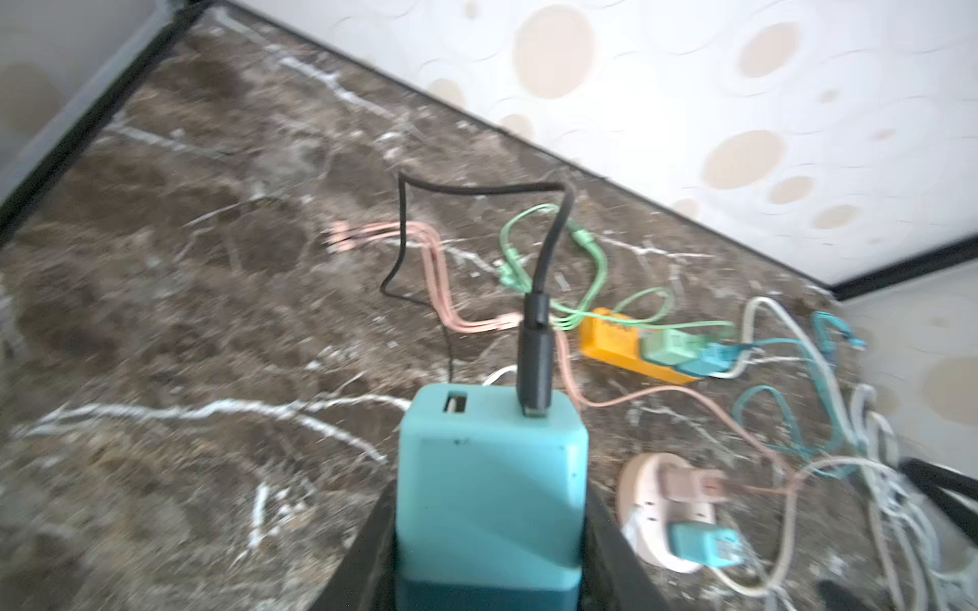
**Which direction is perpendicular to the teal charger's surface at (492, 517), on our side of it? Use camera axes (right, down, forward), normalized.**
x=0.02, y=0.09, z=-1.00

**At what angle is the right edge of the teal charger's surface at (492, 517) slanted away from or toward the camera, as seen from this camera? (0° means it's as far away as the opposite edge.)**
away by 2°

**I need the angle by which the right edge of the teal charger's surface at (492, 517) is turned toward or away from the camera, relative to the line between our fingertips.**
toward by 1°

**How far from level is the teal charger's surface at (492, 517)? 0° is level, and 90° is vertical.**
34°

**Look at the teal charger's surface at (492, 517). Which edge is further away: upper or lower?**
lower

